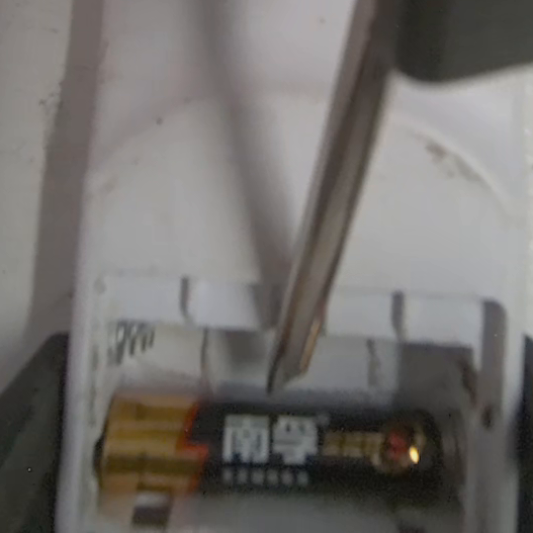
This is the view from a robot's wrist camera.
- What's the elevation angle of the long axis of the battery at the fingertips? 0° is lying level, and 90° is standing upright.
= 0°
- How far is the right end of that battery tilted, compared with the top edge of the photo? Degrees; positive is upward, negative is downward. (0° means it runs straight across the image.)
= -4
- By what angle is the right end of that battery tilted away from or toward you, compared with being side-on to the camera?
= 1° away from me
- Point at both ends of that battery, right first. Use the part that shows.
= x=449, y=461 and x=96, y=439
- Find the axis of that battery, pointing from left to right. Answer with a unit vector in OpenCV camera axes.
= [1.00, 0.05, 0.01]
